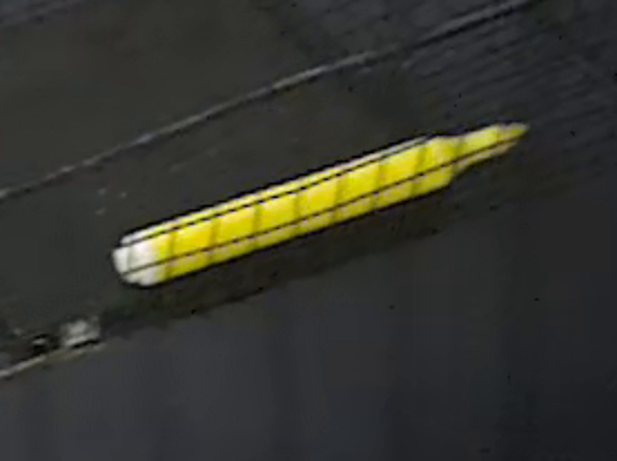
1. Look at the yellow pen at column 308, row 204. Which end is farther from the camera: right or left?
Right
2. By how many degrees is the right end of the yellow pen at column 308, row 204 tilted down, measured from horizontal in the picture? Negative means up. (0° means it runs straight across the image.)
-19
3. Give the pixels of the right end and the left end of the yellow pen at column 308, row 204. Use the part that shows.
column 526, row 130 and column 115, row 269
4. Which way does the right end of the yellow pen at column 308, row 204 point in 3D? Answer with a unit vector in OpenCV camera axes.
[0.85, -0.29, 0.44]
